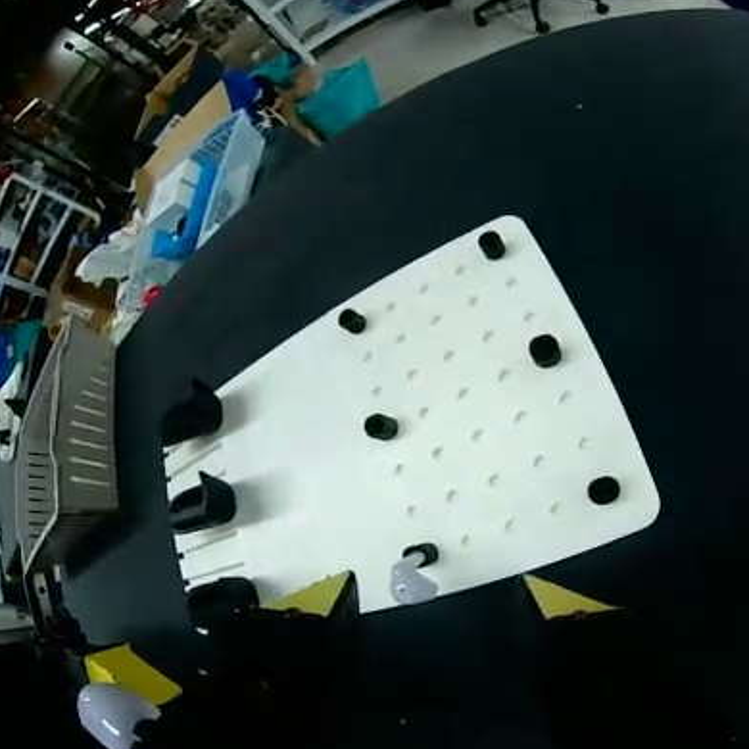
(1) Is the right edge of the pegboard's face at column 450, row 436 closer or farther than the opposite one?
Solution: Closer
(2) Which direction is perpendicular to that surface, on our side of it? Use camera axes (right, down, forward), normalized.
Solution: [-0.52, -0.26, -0.81]
